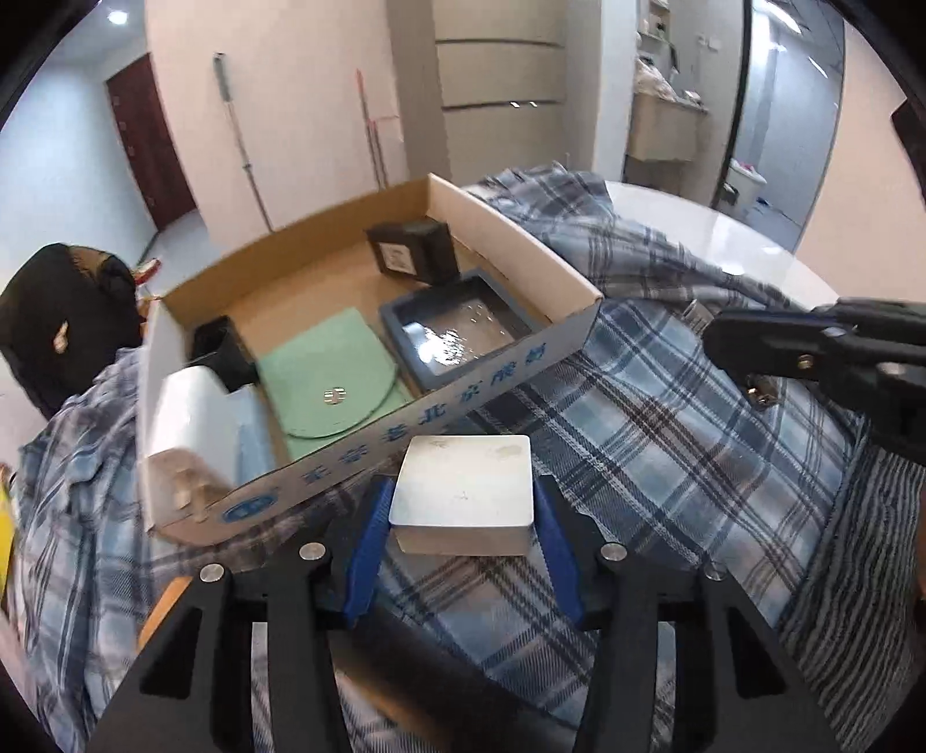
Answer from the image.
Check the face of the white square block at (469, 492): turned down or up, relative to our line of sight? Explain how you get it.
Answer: Normal (right, down, forward): (-0.05, -0.70, -0.71)
Result: Up
